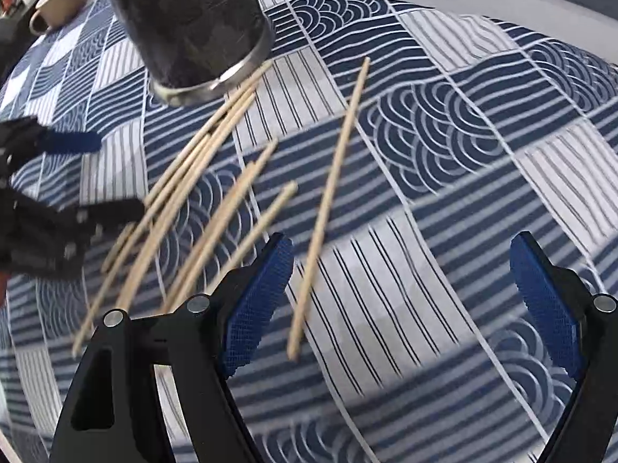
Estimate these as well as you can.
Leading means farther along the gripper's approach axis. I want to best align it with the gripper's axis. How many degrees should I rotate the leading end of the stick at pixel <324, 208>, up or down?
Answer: turn it 43 degrees down
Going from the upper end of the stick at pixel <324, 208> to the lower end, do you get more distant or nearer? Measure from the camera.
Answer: nearer
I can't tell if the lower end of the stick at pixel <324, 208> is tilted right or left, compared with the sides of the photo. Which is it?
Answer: left
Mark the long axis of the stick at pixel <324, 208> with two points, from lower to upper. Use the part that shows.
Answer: <290, 360> and <368, 57>
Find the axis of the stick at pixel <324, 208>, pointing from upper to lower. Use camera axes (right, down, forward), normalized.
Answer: (-0.25, 0.93, -0.25)
